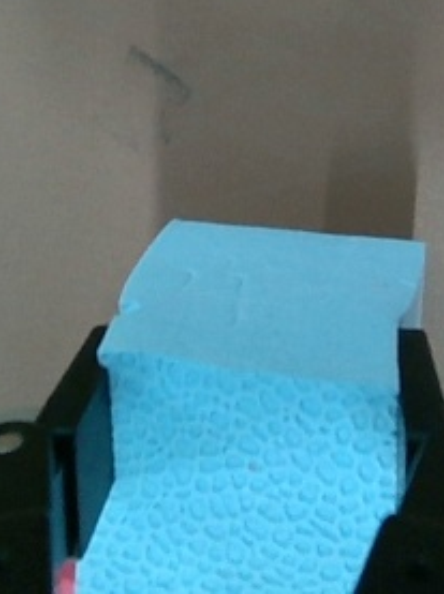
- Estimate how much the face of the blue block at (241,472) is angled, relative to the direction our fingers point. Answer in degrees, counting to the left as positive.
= 7
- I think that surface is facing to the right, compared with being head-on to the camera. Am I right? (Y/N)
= N
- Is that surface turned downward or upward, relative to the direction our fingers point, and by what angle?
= 3° down
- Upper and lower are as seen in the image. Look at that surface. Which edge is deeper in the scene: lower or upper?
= lower
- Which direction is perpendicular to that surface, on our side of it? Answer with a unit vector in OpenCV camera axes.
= x=-0.22, y=0.38, z=-0.90
